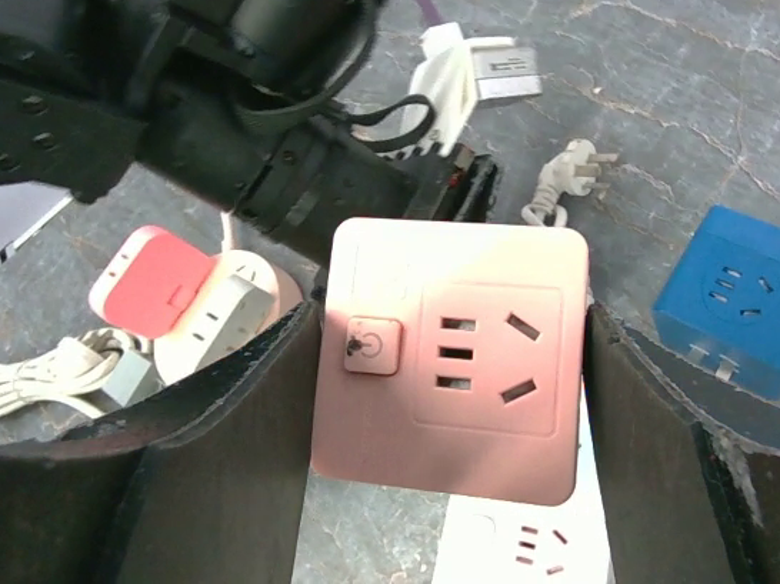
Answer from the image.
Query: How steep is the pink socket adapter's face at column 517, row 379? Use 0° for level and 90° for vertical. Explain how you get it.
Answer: Normal (right, down, forward): x=-0.25, y=-0.08, z=-0.96
Up: x=-0.45, y=-0.35, z=-0.82
Result: 21 degrees
